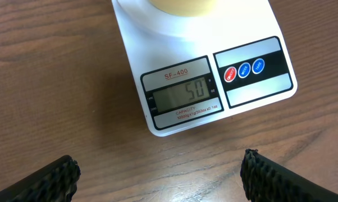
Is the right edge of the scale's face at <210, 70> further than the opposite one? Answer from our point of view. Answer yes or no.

Yes.

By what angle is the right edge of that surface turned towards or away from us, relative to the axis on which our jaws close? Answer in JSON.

{"direction": "away", "degrees": 2}

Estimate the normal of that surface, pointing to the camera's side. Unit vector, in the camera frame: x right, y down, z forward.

[0.08, -0.05, -1.00]

